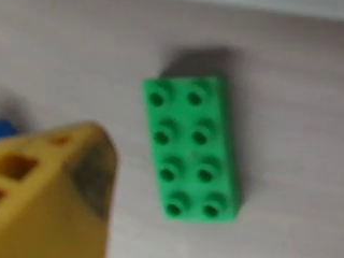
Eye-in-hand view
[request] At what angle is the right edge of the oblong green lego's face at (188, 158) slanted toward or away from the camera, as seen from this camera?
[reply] toward the camera by 17 degrees
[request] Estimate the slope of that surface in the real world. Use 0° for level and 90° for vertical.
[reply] 1 degree
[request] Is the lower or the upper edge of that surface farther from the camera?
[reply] the lower edge
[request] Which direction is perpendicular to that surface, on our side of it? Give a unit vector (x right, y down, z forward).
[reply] x=-0.33, y=0.18, z=-0.93
